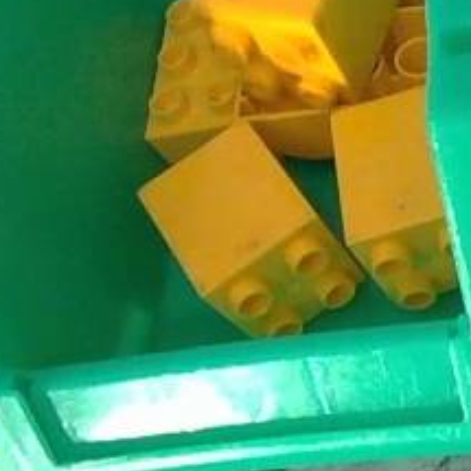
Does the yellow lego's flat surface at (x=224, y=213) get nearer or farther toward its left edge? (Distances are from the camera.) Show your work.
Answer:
Normal (right, down, forward): [-0.48, -0.48, -0.74]
Result: farther
